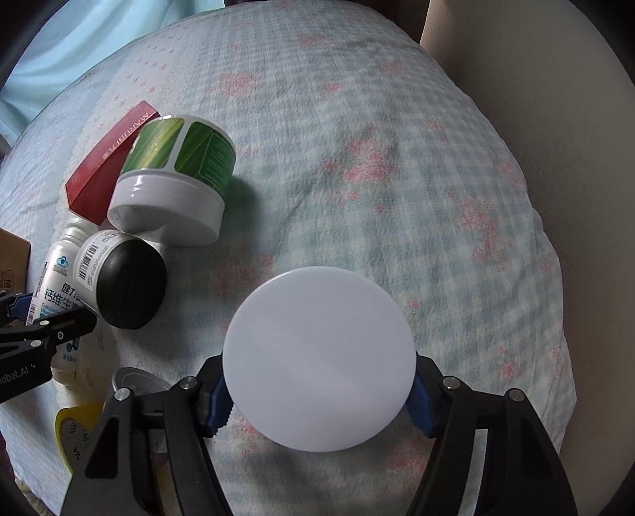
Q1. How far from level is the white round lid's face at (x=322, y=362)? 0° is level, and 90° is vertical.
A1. 1 deg.

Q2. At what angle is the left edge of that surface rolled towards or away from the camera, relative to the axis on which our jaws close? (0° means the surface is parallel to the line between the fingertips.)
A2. 0 deg.

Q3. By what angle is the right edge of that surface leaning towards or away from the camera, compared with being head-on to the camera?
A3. Away from the camera by 2 deg.

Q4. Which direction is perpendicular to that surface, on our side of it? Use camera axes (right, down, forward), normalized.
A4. (0.01, -0.28, -0.96)

